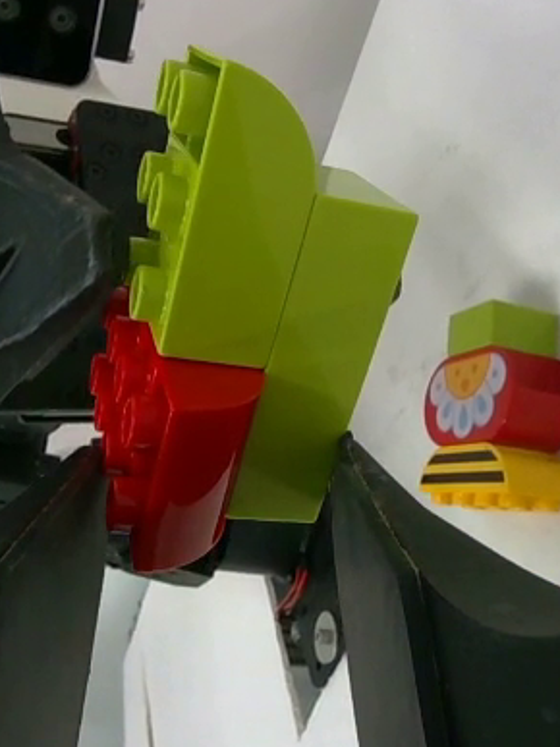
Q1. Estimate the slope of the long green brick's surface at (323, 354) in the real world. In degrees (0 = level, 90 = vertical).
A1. 89°.

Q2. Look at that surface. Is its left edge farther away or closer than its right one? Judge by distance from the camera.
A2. Closer.

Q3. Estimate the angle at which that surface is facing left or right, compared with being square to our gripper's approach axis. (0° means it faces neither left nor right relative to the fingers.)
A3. 14° right.

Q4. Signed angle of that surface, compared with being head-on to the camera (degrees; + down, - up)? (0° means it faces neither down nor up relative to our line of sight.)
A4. 25

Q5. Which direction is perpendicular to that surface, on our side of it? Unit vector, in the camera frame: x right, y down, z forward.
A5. [0.25, 0.42, -0.87]

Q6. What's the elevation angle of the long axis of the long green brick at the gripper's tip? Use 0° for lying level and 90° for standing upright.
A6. 3°.

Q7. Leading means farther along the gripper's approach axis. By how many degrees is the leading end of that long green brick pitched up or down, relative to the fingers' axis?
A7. 61° up.

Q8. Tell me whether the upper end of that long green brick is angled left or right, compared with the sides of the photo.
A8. Right.

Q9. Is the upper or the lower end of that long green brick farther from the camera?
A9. Lower.

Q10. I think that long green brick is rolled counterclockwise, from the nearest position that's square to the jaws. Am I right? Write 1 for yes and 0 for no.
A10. 0

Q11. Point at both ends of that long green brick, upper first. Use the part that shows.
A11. (371, 179) and (274, 529)

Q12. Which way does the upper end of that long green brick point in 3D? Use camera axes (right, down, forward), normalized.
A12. [0.23, -0.90, -0.36]

